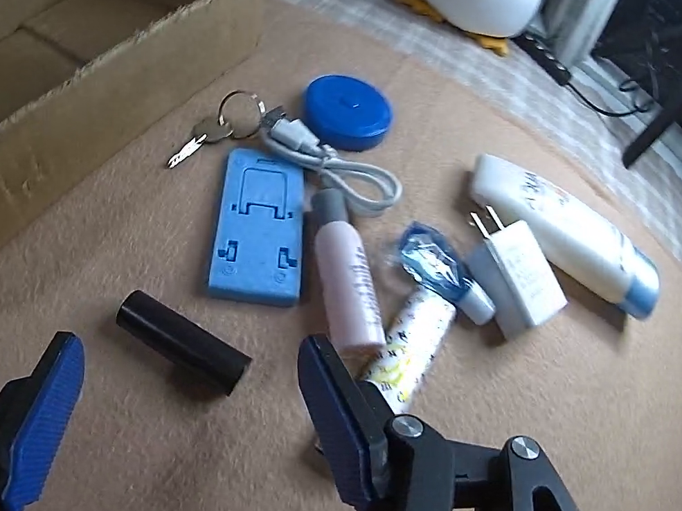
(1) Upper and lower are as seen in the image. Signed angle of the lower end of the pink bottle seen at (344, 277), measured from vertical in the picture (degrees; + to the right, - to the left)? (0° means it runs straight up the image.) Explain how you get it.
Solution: Ends: lower (363, 367); upper (322, 189)
Result: 13
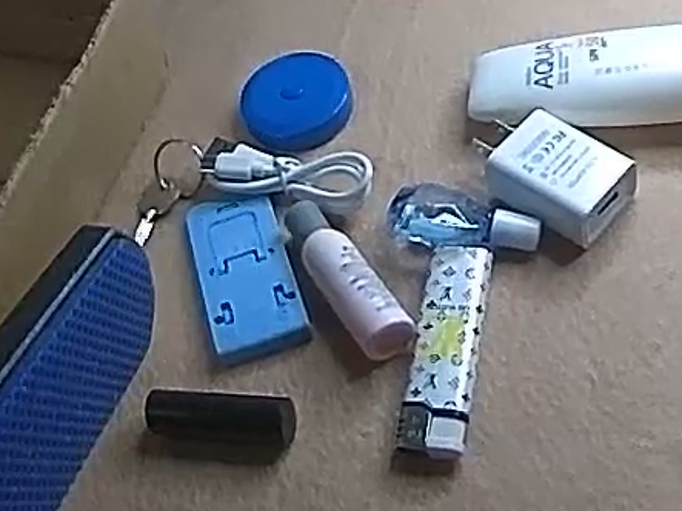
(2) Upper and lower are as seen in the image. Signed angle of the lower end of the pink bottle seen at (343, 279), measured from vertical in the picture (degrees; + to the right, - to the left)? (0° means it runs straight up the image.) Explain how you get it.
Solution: Ends: lower (401, 353); upper (287, 203)
Result: 37
